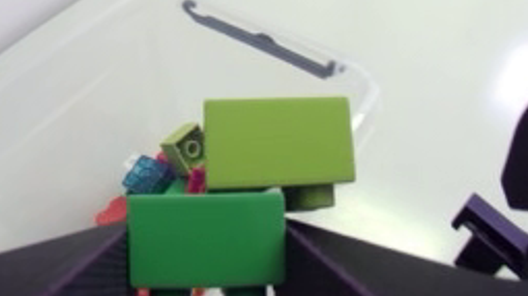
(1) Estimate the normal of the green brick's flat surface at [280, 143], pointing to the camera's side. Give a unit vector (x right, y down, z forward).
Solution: (0.15, -0.11, -0.98)
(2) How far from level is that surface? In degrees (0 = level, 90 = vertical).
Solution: 33°.
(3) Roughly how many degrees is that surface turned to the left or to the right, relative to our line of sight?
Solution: To the right by 11°.
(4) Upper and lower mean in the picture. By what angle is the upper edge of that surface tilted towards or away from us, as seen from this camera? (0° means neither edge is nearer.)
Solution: Away from us by 7°.
